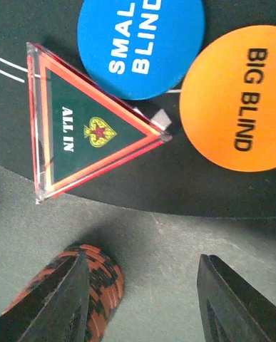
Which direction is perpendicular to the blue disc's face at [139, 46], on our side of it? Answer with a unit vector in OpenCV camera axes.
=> x=-0.30, y=0.27, z=-0.92
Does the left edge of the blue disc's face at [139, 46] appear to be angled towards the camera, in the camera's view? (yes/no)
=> No
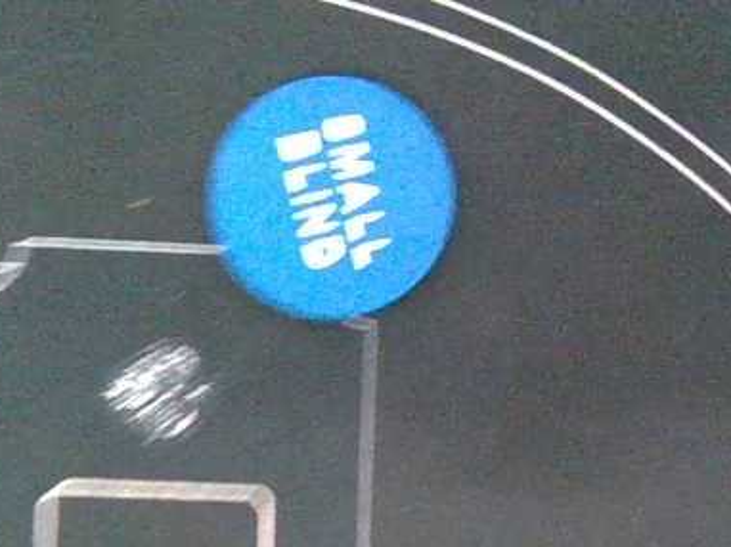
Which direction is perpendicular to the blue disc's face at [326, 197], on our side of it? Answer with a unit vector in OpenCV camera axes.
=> x=-0.08, y=-0.21, z=-0.97
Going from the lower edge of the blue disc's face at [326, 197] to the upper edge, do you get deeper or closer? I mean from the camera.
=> Deeper
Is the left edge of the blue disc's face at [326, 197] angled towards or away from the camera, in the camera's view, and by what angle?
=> 7° away
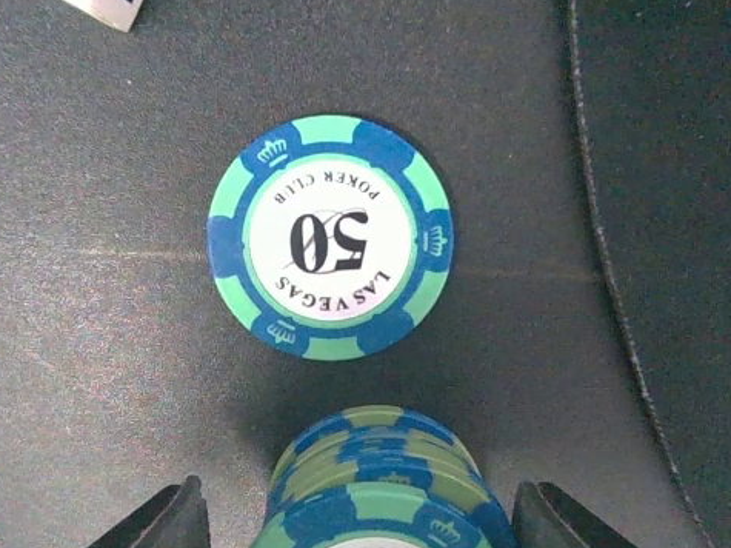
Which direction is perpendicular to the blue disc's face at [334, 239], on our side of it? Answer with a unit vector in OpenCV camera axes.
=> x=0.06, y=0.19, z=-0.98
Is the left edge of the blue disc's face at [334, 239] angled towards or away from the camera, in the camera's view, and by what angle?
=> 1° towards
